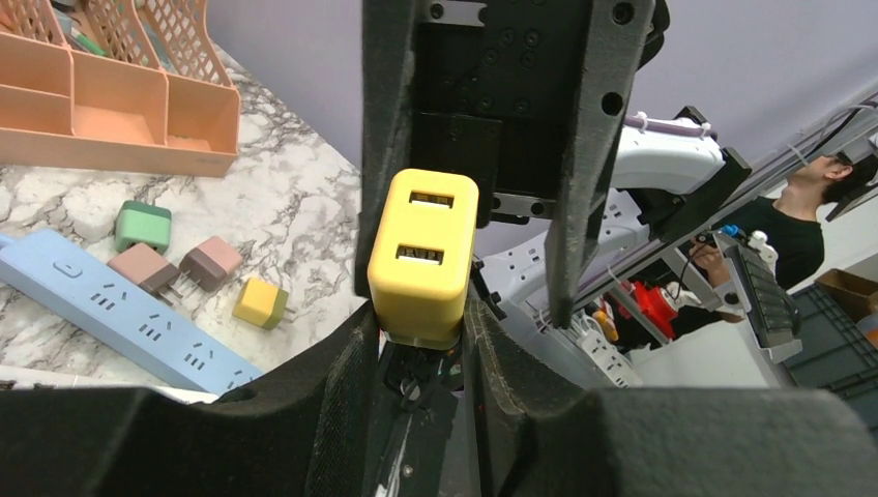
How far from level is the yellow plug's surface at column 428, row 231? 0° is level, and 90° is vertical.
42°
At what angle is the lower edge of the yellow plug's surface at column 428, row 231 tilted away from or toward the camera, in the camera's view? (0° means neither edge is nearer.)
Toward by 31°
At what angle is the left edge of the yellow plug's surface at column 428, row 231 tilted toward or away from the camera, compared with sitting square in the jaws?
Toward by 3°
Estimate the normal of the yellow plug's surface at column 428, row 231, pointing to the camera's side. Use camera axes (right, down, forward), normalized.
[0.05, -0.48, -0.88]
